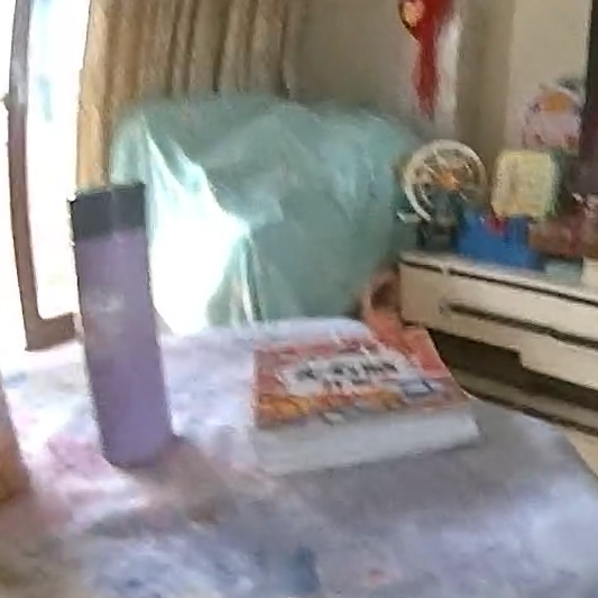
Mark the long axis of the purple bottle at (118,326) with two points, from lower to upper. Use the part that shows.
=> (140,465) and (110,186)
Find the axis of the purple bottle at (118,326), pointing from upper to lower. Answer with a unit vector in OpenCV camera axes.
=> [0.04, 0.97, 0.25]
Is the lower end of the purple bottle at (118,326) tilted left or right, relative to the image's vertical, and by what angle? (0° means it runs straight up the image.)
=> right by 6°
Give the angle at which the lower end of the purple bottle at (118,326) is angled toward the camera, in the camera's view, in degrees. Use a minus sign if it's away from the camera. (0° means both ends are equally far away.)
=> -15
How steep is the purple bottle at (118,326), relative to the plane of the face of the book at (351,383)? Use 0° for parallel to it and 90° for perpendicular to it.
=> 88°
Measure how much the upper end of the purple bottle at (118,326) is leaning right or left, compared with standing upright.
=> right by 2°
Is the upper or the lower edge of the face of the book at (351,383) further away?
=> upper
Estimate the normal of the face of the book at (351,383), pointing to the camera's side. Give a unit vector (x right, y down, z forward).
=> [-0.06, -0.96, -0.28]
